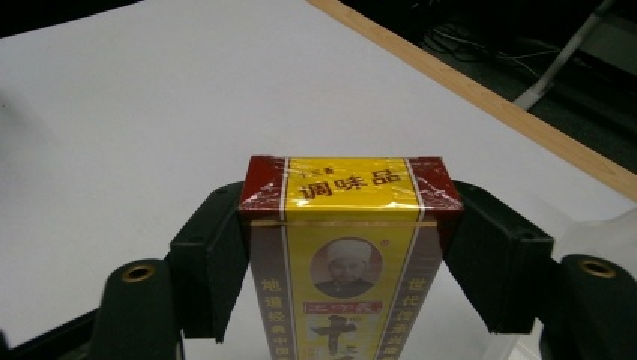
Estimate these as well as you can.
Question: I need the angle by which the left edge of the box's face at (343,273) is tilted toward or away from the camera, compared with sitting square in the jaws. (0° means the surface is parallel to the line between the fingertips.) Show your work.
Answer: Normal (right, down, forward): x=0.03, y=0.63, z=-0.77
Line between the fingertips: x=1.00, y=0.01, z=0.01
Result: 1° toward.

